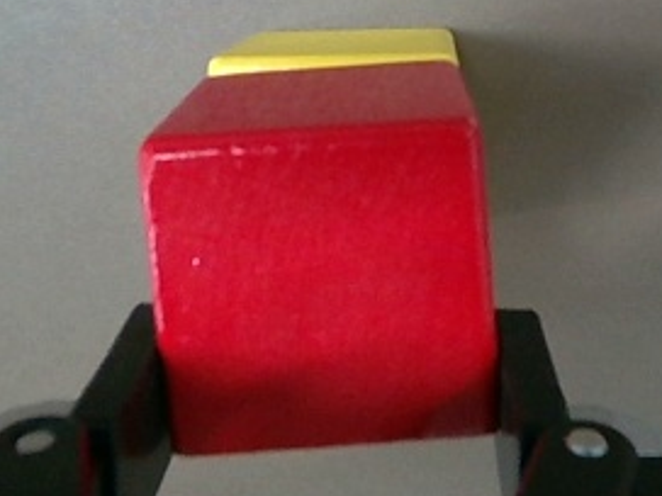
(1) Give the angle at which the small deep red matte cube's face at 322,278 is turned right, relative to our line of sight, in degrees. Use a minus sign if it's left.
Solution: -5
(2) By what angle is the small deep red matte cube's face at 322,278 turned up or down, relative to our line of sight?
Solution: Down by 21 deg
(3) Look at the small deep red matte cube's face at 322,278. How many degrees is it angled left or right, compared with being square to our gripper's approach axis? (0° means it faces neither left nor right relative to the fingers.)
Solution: 0 deg
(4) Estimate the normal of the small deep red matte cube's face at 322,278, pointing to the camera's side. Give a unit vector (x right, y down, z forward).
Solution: (-0.07, 0.32, -0.94)
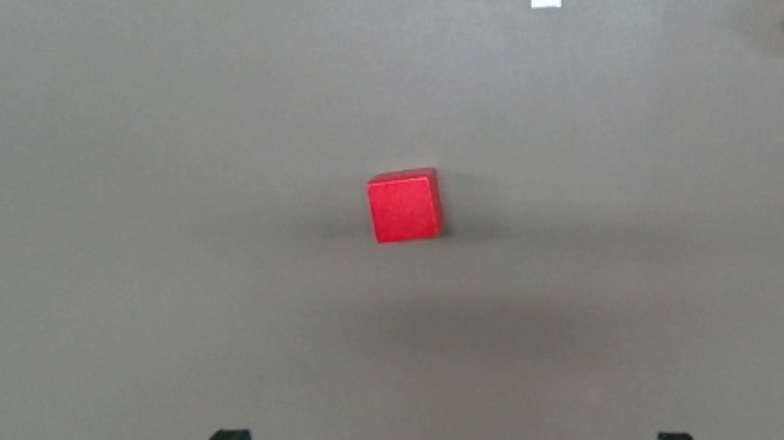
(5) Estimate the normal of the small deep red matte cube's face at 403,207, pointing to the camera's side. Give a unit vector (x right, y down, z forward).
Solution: (-0.21, 0.30, -0.93)
